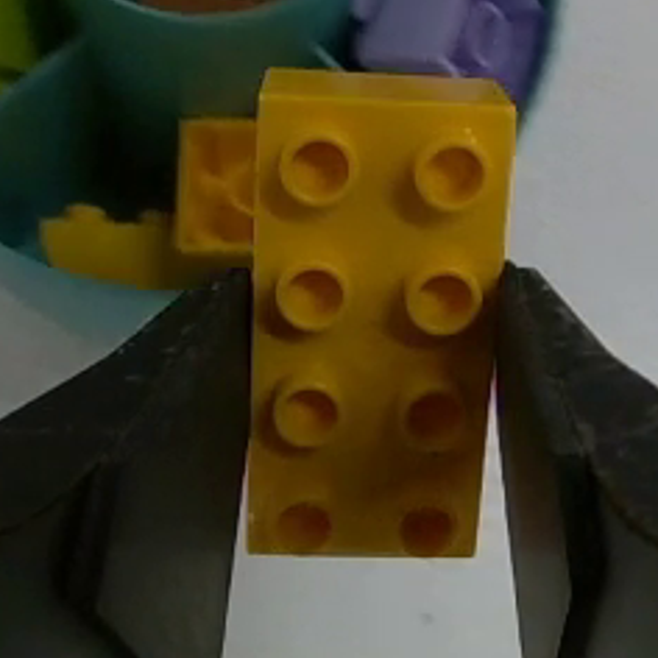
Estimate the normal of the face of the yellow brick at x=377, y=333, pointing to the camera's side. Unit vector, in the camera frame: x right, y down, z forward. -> x=-0.03, y=0.31, z=-0.95
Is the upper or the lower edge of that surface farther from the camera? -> Lower.
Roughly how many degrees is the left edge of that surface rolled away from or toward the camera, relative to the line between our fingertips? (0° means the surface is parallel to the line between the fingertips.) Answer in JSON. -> {"direction": "toward", "degrees": 2}
